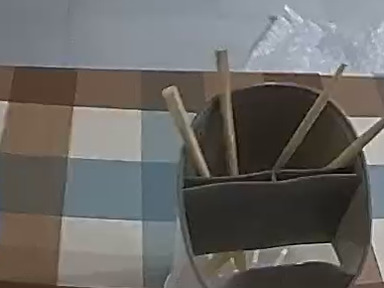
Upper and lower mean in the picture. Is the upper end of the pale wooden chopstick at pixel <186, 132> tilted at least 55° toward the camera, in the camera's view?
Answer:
no
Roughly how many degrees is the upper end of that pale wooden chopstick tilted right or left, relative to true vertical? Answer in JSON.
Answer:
{"direction": "left", "degrees": 24}
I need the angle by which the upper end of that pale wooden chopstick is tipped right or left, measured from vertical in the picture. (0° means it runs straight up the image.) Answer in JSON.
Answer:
{"direction": "left", "degrees": 23}
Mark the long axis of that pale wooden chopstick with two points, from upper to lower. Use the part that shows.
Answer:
<167, 86> and <206, 178>
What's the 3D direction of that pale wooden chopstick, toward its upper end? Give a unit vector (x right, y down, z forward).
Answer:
x=-0.29, y=-0.67, z=-0.68
